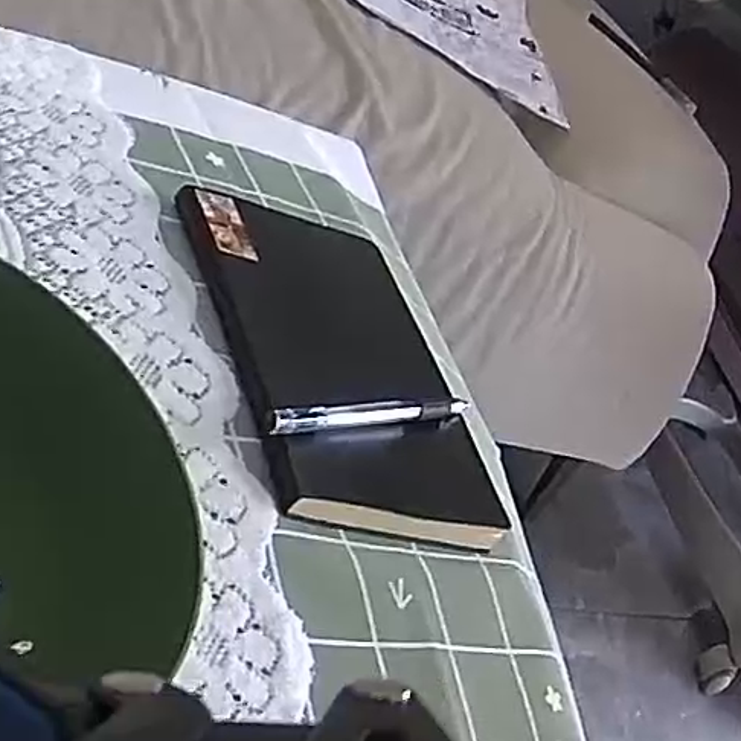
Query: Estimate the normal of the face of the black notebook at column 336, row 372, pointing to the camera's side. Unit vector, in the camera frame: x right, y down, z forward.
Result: x=0.56, y=-0.67, z=-0.48
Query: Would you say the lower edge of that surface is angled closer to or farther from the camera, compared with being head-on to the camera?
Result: Closer
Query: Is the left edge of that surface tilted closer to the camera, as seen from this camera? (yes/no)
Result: Yes
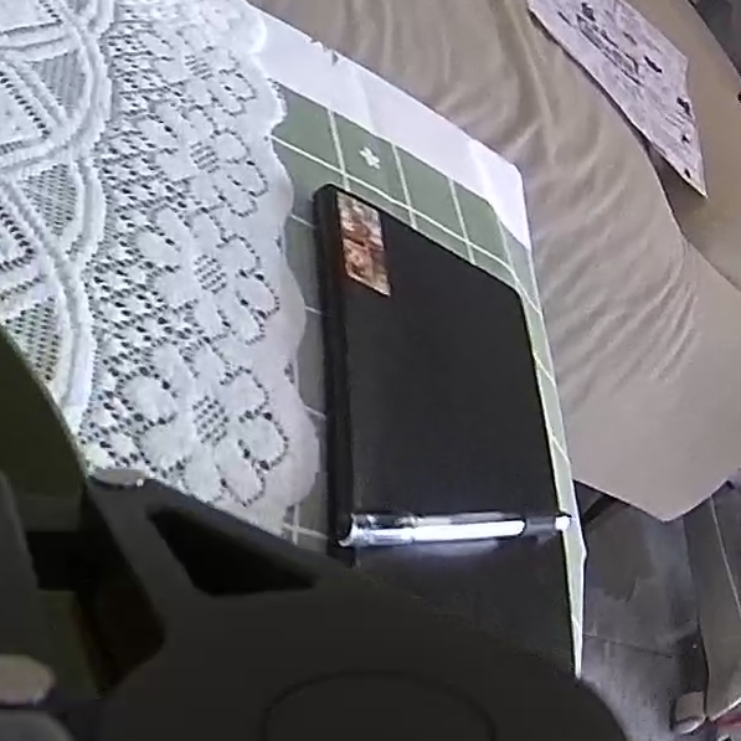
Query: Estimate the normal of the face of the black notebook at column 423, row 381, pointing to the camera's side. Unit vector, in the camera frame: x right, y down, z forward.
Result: x=0.66, y=-0.50, z=-0.56
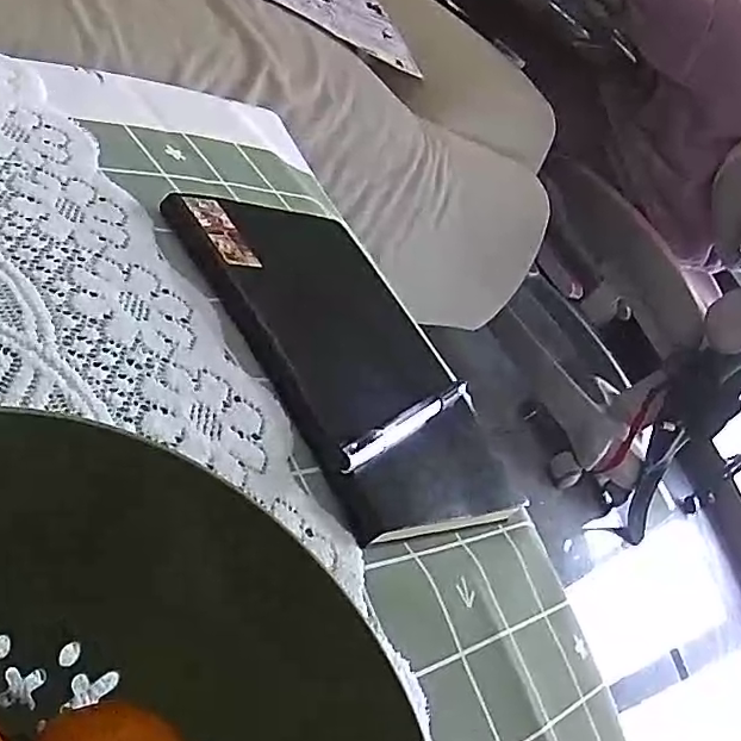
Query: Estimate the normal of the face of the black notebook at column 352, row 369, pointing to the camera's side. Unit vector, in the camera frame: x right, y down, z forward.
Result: x=0.62, y=-0.62, z=-0.48
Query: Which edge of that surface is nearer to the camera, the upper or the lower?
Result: Lower
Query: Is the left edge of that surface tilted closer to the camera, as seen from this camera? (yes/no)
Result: Yes
